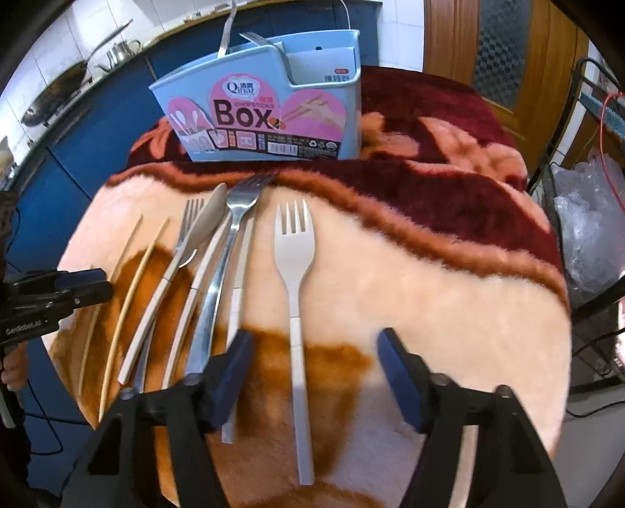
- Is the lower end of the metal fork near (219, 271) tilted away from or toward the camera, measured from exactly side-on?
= Toward the camera
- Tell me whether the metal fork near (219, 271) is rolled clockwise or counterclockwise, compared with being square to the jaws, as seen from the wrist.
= Clockwise
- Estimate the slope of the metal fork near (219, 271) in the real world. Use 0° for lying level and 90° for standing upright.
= 5 degrees
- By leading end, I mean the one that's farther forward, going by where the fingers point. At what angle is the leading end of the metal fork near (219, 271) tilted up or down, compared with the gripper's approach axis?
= 55 degrees up
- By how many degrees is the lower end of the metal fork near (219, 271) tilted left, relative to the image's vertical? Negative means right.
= 16
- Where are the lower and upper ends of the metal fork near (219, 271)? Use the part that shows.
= (196, 377) and (255, 167)
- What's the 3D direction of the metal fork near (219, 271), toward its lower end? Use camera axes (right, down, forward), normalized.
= x=-0.16, y=0.90, z=-0.40
